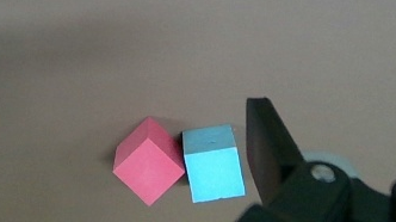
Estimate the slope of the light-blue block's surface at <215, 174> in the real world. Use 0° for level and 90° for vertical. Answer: 2 degrees.
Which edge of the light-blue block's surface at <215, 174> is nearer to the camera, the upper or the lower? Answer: Upper.
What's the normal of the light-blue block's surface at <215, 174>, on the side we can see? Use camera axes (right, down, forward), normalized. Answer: [0.09, 0.39, -0.92]
